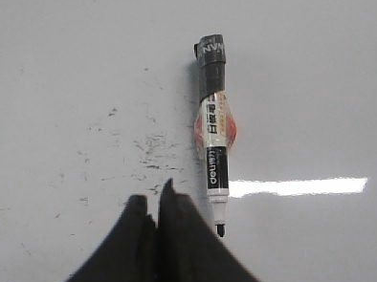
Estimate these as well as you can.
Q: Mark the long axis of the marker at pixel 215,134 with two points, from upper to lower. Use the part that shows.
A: 210,35 and 220,236
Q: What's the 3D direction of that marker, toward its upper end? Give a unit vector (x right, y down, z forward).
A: x=-0.04, y=-0.99, z=0.15
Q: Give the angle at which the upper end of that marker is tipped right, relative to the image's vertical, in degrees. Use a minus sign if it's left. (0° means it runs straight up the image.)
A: -3
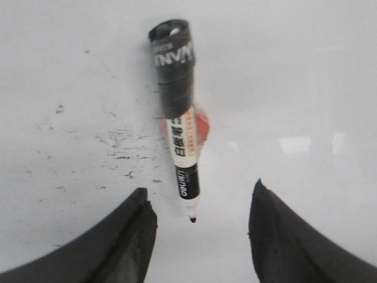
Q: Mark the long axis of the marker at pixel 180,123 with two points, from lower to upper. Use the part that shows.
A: 193,222 and 167,20
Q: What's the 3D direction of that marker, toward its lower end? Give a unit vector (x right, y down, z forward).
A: x=0.09, y=0.77, z=0.63
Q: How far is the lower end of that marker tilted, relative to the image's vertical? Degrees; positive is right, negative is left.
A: 7
